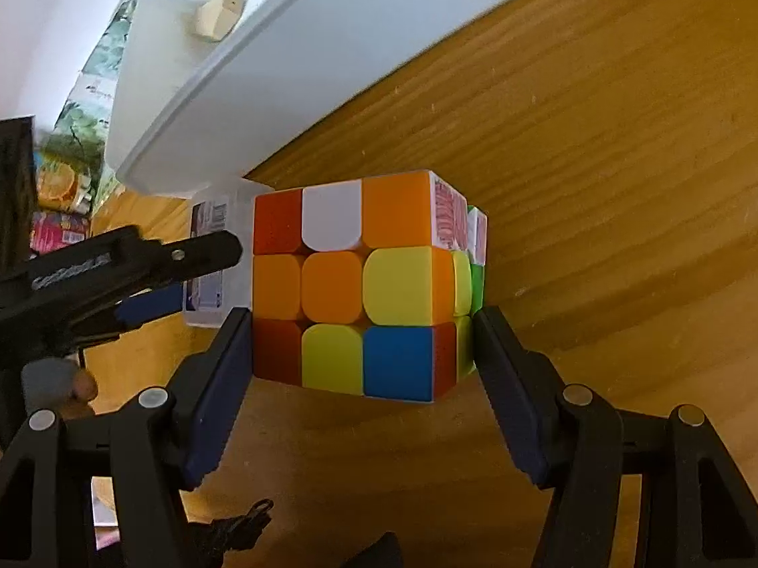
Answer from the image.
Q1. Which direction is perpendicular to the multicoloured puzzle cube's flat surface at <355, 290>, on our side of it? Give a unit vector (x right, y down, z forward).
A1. [-0.39, 0.02, -0.92]

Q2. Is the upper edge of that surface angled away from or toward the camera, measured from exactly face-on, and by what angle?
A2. Toward the camera by 2 degrees

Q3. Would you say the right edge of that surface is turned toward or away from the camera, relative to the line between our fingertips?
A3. Toward the camera

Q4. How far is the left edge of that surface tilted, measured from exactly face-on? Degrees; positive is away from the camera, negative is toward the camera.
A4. 26

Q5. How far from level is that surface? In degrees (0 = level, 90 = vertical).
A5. 13 degrees

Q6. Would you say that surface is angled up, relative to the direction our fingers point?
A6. Yes

